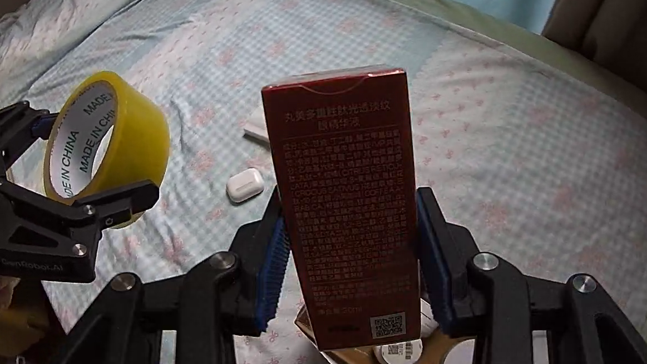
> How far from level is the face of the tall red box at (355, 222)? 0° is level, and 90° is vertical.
44°
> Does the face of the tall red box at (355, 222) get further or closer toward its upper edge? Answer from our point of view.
Closer
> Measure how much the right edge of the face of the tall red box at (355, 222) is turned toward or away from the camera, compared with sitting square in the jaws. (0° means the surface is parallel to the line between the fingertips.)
Away by 2°
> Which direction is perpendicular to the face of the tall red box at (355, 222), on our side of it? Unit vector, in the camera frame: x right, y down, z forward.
x=-0.05, y=0.31, z=-0.95
